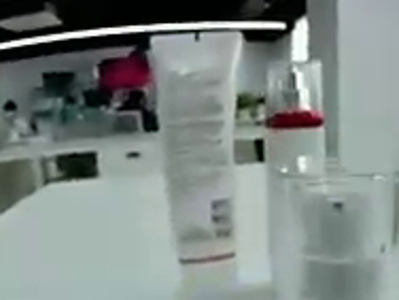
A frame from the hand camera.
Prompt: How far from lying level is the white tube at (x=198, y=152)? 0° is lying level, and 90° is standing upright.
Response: 85 degrees

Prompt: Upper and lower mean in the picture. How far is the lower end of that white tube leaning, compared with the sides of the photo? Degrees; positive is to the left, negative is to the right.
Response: -4

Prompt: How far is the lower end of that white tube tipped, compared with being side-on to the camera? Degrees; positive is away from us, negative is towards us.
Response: 1

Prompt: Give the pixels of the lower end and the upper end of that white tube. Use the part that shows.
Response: (x=210, y=271) and (x=192, y=34)

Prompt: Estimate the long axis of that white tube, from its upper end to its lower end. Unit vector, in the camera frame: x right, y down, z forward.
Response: x=0.08, y=1.00, z=0.00

